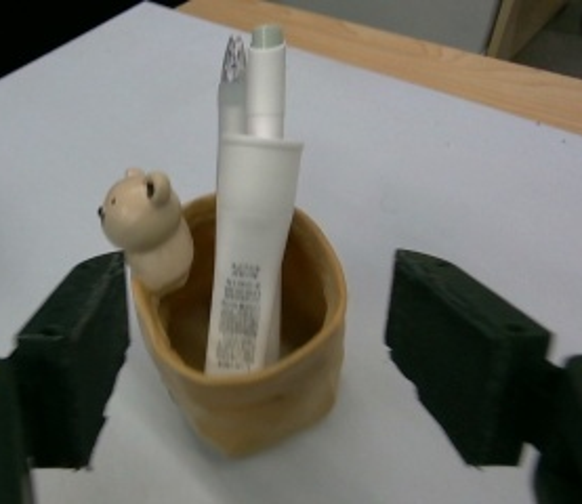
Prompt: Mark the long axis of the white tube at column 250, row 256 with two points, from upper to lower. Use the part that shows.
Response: column 258, row 136 and column 241, row 377

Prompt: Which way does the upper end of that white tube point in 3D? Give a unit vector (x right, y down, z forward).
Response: x=0.08, y=-0.98, z=-0.17

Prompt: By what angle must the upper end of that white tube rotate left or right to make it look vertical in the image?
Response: turn it 4 deg left

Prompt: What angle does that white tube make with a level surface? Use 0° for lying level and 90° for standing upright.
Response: 48 deg

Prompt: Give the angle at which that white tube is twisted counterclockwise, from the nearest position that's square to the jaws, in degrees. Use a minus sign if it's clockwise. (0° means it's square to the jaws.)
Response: -3

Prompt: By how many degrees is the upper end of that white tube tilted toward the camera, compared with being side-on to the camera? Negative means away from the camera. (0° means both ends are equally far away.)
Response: 11

